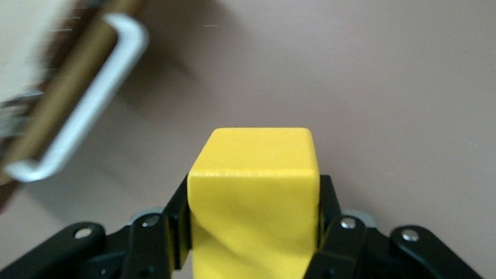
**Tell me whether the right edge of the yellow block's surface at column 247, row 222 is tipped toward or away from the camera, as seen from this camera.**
Toward the camera

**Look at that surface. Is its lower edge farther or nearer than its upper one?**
Farther

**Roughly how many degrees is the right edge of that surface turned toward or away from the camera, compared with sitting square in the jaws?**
Toward the camera by 2 degrees

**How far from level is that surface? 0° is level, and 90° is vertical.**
10 degrees

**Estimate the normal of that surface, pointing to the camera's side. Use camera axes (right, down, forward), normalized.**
(-0.13, 0.31, -0.94)

